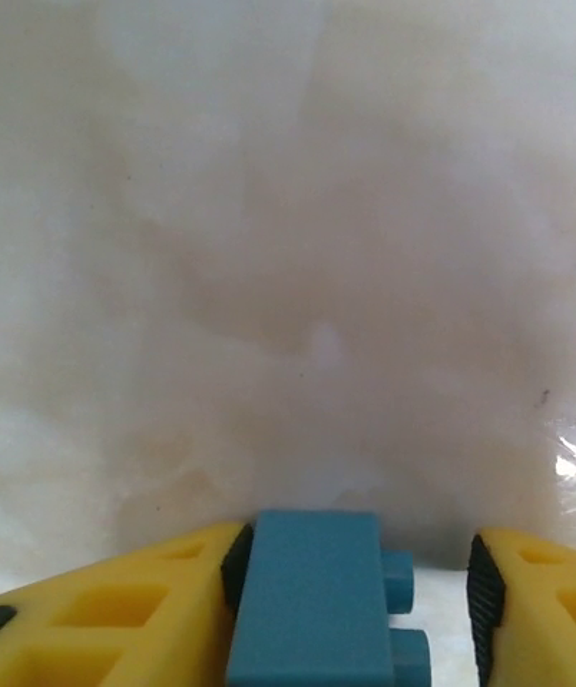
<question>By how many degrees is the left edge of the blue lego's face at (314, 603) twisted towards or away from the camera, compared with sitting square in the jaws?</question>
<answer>towards the camera by 1°</answer>
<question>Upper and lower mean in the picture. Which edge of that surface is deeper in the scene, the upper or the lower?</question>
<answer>the upper edge</answer>
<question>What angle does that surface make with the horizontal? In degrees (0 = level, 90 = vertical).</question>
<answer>88°</answer>
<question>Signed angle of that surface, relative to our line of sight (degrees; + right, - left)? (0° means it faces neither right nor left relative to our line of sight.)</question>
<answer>-2</answer>
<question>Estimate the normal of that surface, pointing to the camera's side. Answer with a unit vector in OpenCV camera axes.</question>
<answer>x=-0.03, y=-0.94, z=-0.35</answer>
